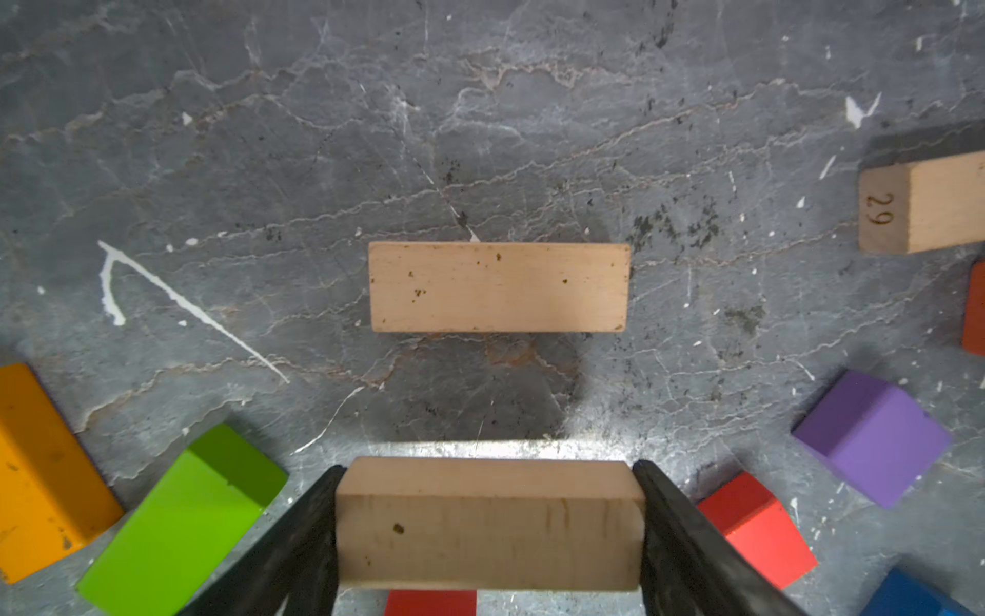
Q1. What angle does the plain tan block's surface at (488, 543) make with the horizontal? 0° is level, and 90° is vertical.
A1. 2°

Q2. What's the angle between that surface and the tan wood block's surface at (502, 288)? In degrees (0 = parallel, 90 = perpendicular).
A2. 2°

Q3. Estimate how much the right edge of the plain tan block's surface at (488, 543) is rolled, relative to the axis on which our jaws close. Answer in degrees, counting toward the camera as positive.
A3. 0

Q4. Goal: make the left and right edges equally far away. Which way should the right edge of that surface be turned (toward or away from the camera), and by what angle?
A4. 0°

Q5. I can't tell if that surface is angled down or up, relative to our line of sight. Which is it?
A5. down

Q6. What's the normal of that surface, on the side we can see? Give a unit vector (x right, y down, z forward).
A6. (0.01, 0.15, -0.99)

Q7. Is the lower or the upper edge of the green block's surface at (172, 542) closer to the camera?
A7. upper

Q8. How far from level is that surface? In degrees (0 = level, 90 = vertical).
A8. 1°

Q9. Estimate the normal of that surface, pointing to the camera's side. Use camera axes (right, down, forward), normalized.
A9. (0.03, 0.19, -0.98)

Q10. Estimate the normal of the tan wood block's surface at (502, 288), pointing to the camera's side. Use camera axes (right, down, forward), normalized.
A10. (0.03, 0.17, -0.98)

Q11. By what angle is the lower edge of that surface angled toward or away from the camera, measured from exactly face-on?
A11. away by 7°

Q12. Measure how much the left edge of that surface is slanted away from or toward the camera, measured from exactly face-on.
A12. toward by 4°

